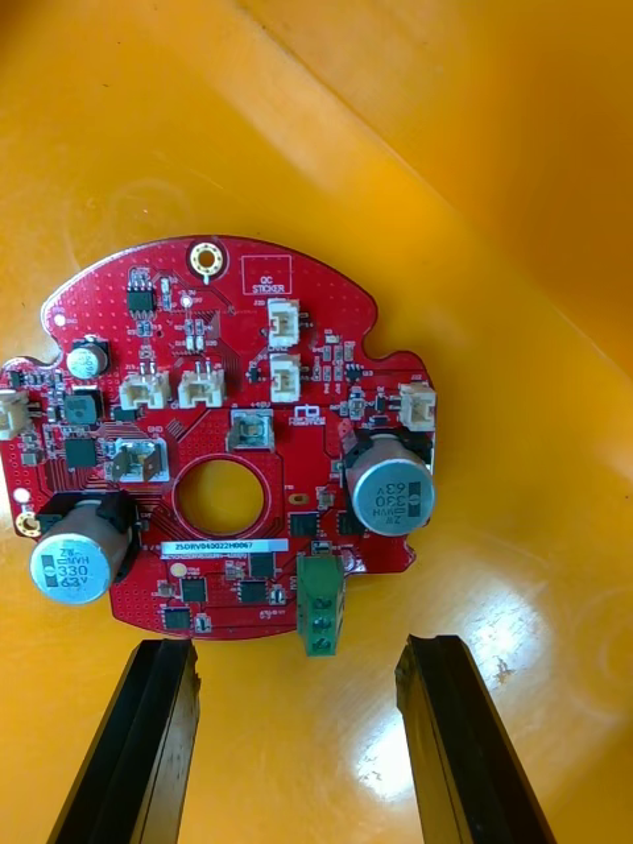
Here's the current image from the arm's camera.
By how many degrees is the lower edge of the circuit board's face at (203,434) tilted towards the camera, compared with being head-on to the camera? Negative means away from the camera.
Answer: -19
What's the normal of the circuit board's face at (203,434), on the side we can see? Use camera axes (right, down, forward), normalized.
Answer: [0.06, 0.31, -0.95]
